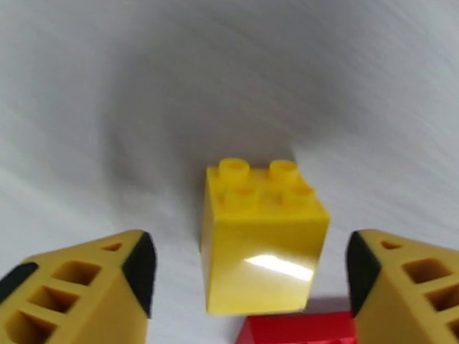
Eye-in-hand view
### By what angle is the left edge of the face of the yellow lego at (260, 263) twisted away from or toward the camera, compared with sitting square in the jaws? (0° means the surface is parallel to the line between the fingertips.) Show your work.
Normal (right, down, forward): x=0.10, y=0.41, z=-0.91
Line between the fingertips: x=1.00, y=0.01, z=-0.02
Result: Toward by 7°

